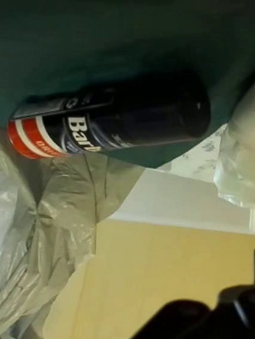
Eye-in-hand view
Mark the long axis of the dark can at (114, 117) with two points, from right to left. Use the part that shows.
(209, 100) and (7, 136)
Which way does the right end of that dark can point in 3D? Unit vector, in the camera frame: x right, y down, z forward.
x=0.83, y=-0.13, z=-0.55
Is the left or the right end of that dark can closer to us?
the right end
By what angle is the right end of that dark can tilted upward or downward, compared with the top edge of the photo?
10 deg upward
